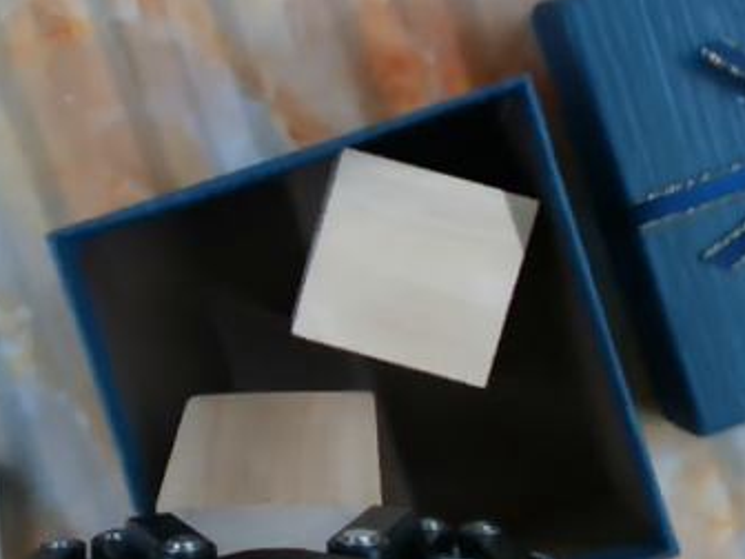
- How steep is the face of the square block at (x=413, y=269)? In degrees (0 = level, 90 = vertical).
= 2°
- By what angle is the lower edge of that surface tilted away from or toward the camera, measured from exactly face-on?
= 3° away from the camera
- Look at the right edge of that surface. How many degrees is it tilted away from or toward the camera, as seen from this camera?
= 6° away from the camera
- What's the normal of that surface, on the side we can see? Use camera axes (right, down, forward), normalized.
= [0.07, 0.06, -1.00]
